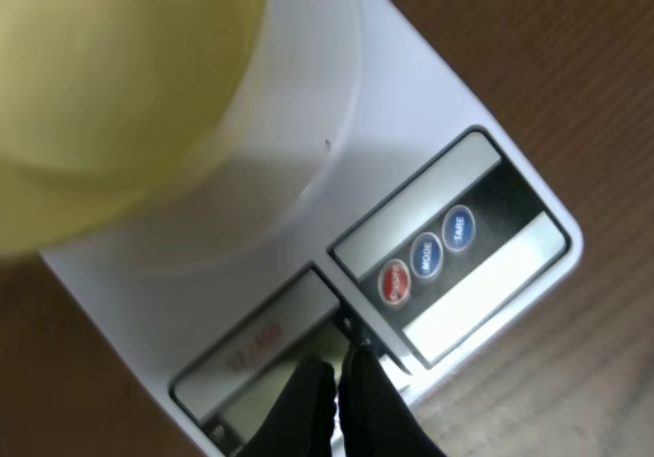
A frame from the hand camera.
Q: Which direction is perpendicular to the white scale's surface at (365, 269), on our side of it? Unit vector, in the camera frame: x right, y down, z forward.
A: (0.01, 0.04, -1.00)
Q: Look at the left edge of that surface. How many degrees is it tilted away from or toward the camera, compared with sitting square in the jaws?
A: toward by 2°
